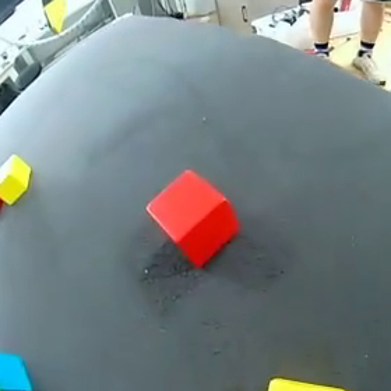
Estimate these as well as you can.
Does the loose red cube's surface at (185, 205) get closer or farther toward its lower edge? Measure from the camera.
closer

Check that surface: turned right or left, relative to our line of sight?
left

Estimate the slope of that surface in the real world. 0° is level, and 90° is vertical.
1°

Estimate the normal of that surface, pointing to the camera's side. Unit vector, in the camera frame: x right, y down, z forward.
[-0.34, -0.57, -0.75]

